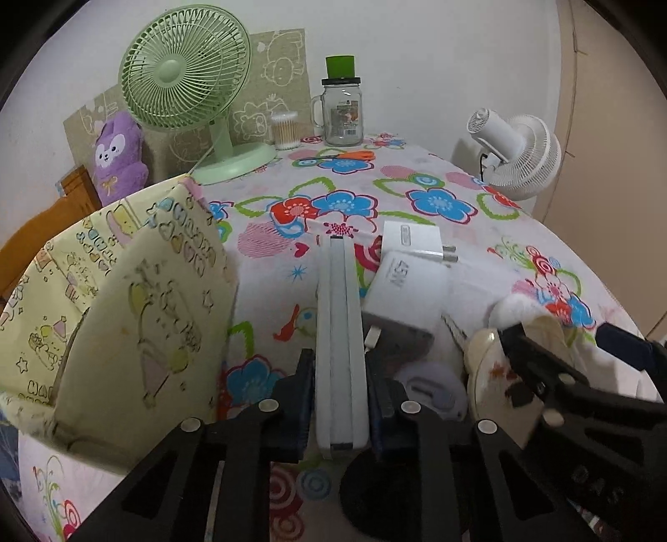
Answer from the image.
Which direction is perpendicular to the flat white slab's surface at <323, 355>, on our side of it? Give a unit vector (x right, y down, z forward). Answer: [-0.02, -0.73, -0.68]
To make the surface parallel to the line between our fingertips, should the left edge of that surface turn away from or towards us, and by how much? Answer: Turn it 2° towards us
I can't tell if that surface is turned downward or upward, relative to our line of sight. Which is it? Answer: Up
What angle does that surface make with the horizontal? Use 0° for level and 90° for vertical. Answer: 3°
